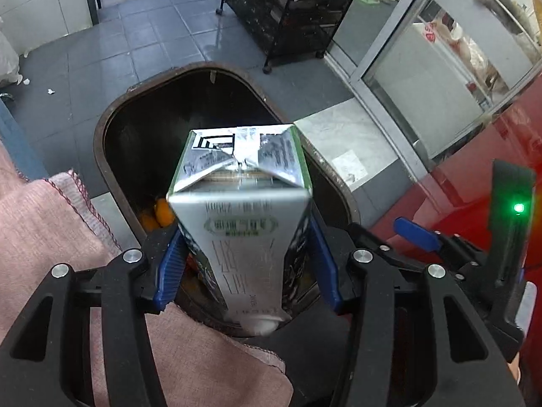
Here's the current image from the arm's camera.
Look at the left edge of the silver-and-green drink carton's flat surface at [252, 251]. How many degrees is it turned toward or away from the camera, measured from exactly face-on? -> toward by 1 degree
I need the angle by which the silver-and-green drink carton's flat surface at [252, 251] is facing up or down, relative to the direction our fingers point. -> down by 15 degrees
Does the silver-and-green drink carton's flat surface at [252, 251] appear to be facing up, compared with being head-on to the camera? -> no
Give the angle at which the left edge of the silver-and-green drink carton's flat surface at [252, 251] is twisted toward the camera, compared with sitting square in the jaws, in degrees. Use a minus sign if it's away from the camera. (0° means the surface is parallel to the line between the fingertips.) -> 0
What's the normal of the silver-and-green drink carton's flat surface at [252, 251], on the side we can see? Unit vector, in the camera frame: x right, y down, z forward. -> x=0.07, y=0.70, z=-0.71
